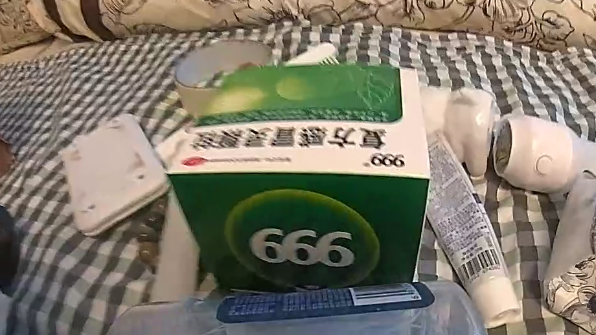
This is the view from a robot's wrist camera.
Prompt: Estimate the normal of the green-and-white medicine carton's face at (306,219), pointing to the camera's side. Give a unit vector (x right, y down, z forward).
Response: [-0.17, 0.61, -0.78]

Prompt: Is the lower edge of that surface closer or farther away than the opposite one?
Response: Farther away.

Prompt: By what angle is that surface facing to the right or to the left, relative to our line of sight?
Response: 13 deg left.

